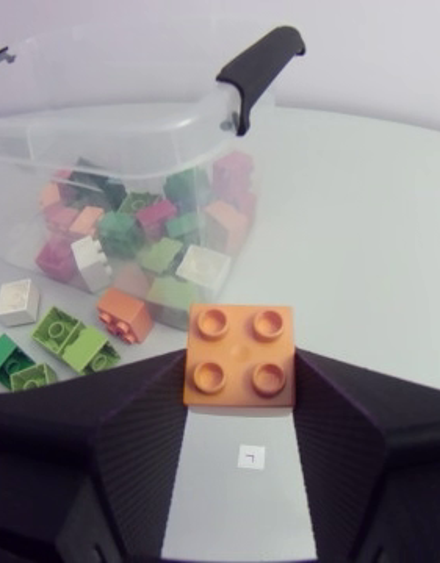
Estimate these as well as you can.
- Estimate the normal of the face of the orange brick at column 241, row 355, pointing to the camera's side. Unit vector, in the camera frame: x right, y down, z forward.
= (-0.11, -0.33, -0.94)
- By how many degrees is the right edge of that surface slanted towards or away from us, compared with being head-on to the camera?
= 3 degrees towards.
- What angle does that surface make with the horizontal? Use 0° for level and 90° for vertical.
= 17 degrees.
